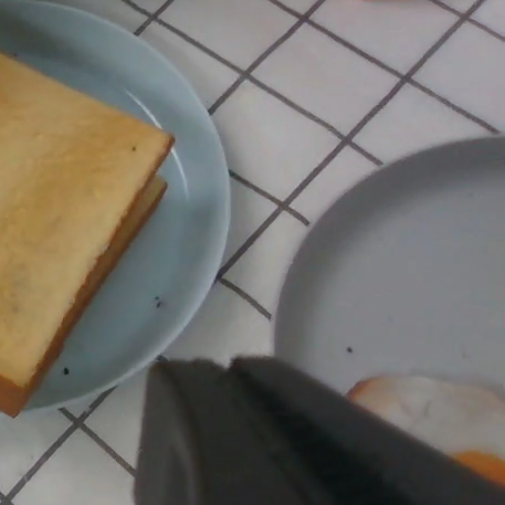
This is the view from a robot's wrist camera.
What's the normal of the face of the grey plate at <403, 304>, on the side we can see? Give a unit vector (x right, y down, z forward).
[0.18, -0.39, -0.91]

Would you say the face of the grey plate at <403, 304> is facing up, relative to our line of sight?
yes

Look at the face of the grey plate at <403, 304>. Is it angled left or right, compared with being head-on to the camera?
right

